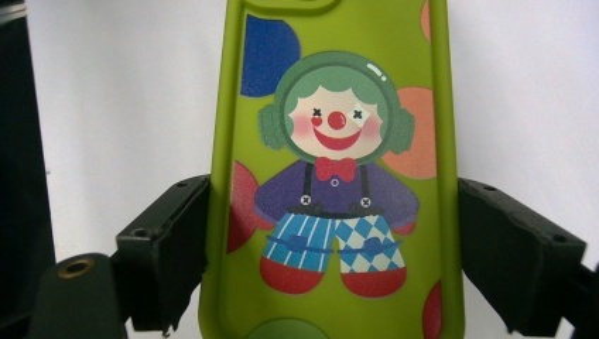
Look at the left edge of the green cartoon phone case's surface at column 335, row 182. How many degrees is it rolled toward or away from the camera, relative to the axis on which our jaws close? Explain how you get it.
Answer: Normal (right, down, forward): x=-0.01, y=-0.20, z=-0.98
Line between the fingertips: x=1.00, y=0.01, z=0.01
Result: 1 deg away.
